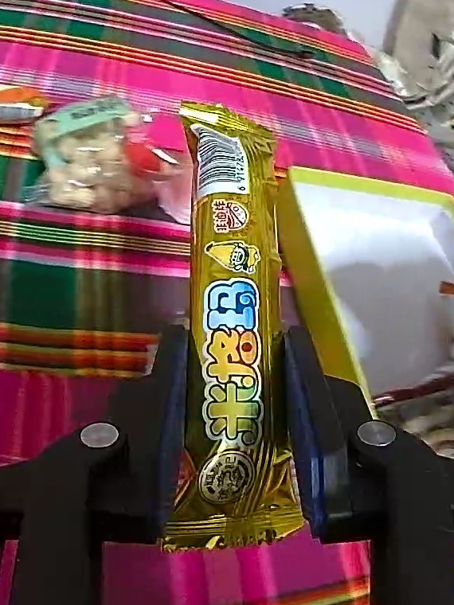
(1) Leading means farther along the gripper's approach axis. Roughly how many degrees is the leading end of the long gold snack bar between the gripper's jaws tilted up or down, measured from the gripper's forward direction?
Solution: up by 41 deg
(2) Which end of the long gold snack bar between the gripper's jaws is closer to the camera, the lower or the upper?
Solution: the lower end
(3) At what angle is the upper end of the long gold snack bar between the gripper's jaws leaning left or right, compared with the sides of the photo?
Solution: 0 deg
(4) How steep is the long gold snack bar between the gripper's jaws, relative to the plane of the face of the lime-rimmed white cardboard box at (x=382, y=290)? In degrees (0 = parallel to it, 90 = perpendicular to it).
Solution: 11 deg
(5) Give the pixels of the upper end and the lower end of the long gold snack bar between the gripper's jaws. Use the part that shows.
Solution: (x=233, y=102) and (x=235, y=549)
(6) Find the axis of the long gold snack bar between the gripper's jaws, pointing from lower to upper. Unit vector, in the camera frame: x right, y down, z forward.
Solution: [0.00, -0.92, 0.40]
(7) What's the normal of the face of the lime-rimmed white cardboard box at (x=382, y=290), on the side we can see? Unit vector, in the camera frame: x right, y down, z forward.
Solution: [0.34, -0.54, -0.77]
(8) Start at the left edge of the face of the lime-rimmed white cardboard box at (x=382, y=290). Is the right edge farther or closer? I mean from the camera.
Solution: farther
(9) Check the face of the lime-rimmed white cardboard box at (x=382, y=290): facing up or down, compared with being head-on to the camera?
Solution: up
